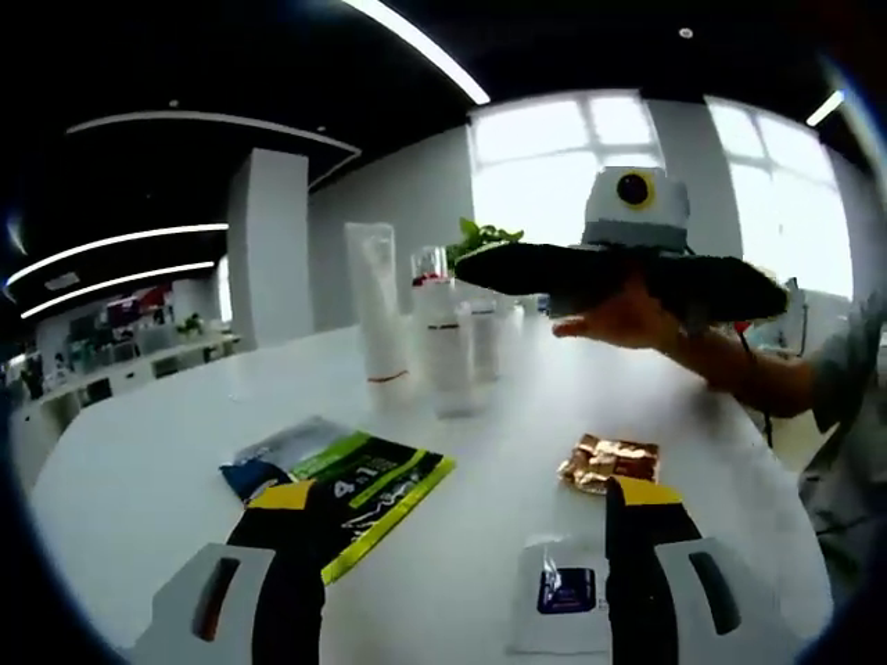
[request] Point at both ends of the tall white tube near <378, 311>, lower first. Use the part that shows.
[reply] <394, 401> and <366, 221>
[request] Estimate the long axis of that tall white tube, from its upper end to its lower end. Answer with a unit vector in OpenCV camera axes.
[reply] x=0.13, y=0.98, z=0.16
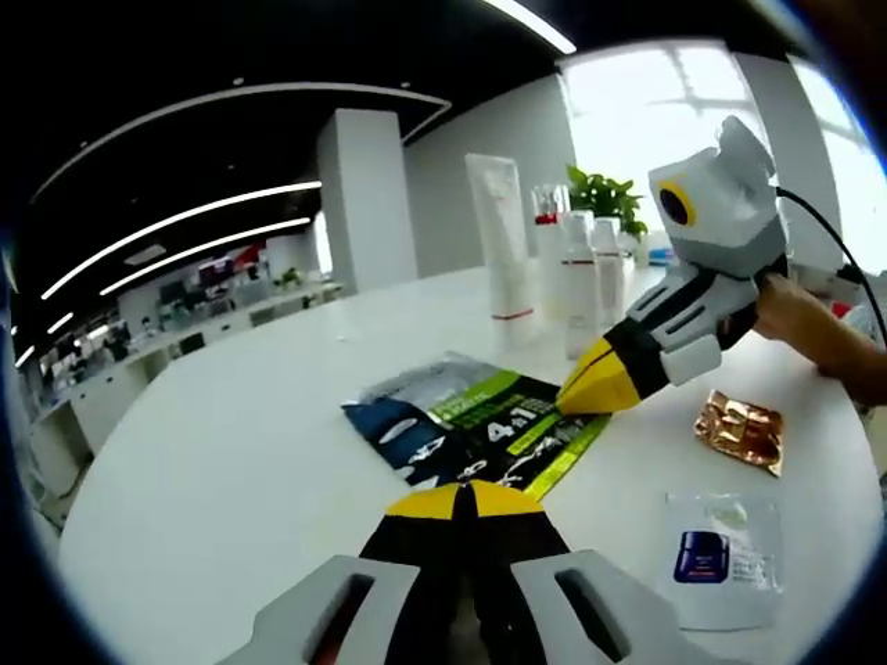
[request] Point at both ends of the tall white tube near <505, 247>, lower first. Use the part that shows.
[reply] <518, 346> and <487, 151>
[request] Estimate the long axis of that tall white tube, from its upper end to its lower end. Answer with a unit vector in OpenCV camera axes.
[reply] x=0.18, y=0.95, z=0.26
